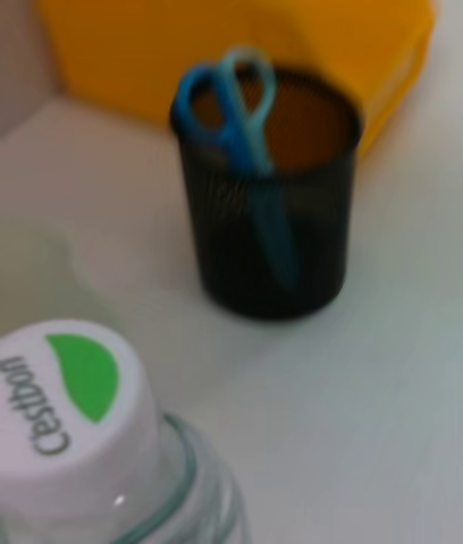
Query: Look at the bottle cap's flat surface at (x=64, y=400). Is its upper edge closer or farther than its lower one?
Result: Farther.
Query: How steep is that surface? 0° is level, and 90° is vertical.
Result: 2°.
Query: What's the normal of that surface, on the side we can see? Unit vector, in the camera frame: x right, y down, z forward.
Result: [-0.06, -0.67, -0.74]
